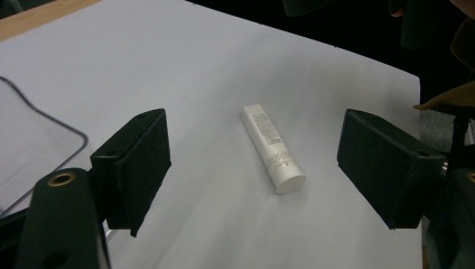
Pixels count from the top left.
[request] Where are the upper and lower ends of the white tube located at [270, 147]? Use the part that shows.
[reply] [248, 105] and [293, 190]
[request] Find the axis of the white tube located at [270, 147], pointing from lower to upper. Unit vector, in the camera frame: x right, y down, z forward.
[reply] (-0.31, -0.71, 0.63)
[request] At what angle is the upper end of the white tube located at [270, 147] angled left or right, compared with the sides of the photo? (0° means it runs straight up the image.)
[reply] 28 degrees left
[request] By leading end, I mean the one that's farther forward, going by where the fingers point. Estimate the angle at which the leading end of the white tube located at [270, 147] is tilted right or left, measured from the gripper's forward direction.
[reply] 21 degrees left
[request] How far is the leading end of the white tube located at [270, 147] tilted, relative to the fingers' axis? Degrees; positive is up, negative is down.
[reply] 31
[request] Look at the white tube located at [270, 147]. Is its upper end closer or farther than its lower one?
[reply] farther
